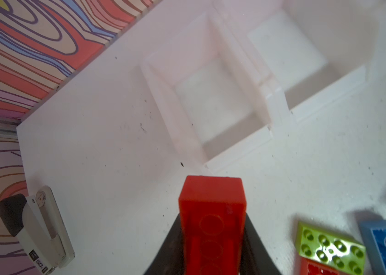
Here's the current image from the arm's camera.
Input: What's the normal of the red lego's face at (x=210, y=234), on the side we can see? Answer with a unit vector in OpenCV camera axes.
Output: [-0.15, 0.24, -0.96]
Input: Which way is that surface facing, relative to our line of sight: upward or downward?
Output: Down.
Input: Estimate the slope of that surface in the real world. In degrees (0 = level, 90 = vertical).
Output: 25°.
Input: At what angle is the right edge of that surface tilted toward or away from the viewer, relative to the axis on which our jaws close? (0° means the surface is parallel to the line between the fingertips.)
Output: 3° toward.
